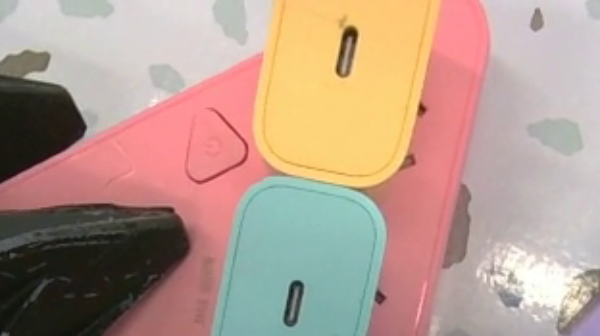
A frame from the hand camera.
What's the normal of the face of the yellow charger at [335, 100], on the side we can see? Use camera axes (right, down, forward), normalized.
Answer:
[-0.04, -0.19, -0.98]
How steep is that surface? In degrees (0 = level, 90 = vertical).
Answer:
11 degrees.
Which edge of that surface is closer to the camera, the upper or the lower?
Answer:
The lower edge.
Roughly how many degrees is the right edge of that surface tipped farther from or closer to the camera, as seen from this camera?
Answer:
0 degrees.
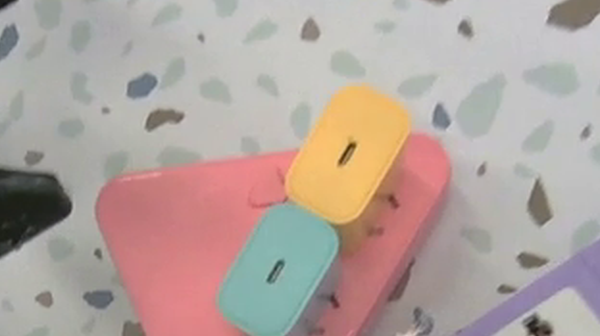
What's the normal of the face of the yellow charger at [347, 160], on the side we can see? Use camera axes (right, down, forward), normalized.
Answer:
[-0.11, -0.37, -0.92]
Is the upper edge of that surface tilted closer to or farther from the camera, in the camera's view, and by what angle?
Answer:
22 degrees farther from the camera.
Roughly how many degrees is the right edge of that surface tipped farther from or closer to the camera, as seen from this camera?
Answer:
3 degrees closer to the camera.
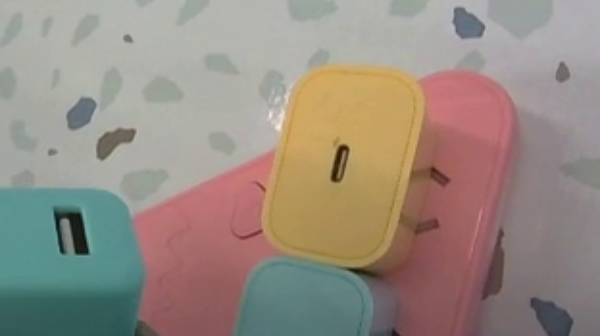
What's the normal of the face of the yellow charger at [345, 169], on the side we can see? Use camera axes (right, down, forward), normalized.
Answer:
[-0.24, -0.16, -0.96]
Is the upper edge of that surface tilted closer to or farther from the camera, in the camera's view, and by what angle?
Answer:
9 degrees farther from the camera.
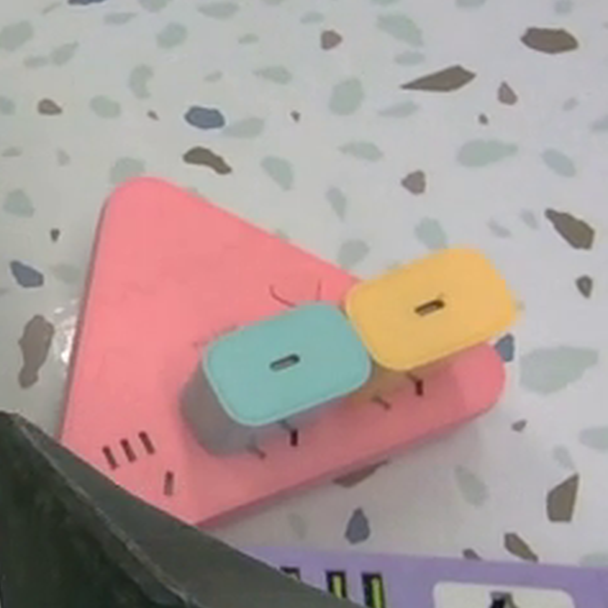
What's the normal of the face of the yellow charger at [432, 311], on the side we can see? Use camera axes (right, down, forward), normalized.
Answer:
[0.25, -0.38, -0.89]
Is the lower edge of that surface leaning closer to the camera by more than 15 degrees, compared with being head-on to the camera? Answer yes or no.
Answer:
Yes.
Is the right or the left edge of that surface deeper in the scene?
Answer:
The right edge.
